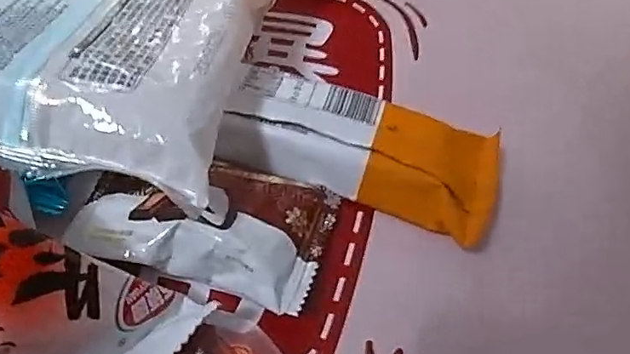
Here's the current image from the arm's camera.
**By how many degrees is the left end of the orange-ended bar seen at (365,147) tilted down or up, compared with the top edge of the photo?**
21° up.

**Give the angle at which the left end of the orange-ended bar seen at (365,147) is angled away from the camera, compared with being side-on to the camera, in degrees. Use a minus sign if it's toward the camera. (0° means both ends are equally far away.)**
0

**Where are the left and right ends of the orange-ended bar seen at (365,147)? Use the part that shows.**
(227,102) and (498,205)

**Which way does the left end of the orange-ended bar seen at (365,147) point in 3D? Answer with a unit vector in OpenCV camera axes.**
x=-0.94, y=-0.34, z=0.08

